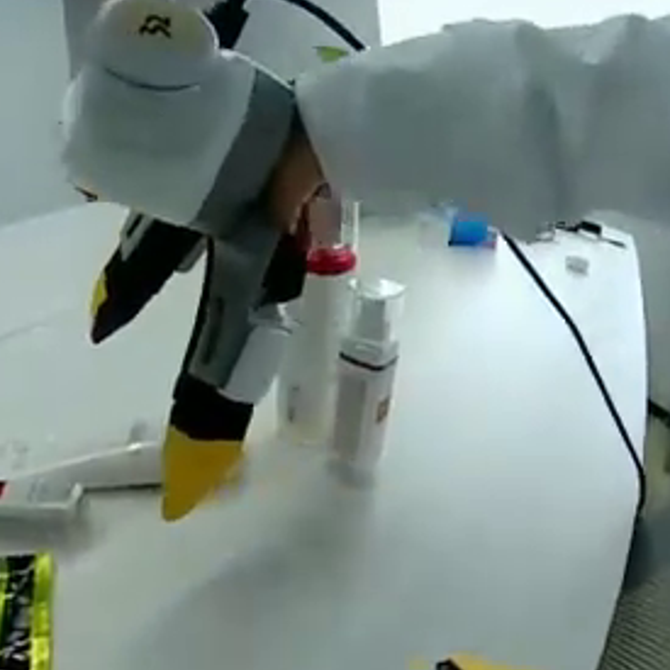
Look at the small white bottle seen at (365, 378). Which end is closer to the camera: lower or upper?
upper

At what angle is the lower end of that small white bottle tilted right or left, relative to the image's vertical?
8 degrees left

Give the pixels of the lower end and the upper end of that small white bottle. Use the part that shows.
(349, 477) and (377, 278)

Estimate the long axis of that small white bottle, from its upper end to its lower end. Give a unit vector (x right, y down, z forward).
[-0.09, 0.92, 0.38]

